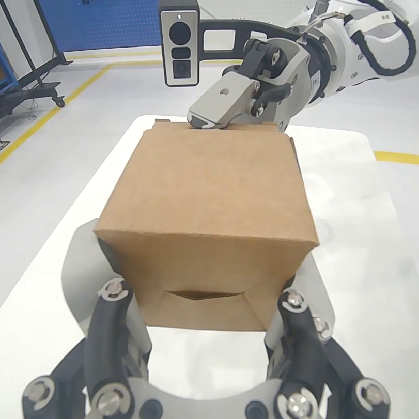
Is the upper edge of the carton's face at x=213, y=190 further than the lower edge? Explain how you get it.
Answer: Normal (right, down, forward): (0.00, -0.71, -0.70)
Result: Yep.
